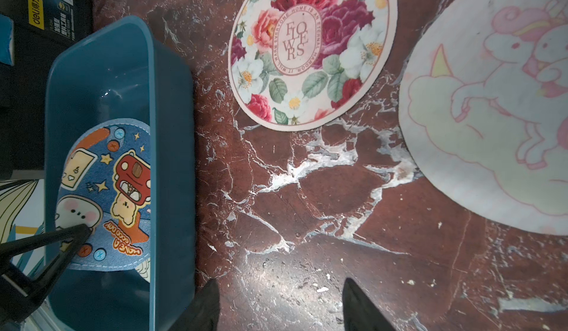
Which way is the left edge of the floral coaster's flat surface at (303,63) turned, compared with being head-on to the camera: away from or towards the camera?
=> away
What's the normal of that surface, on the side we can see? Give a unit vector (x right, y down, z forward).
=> x=-0.38, y=-0.06, z=-0.92
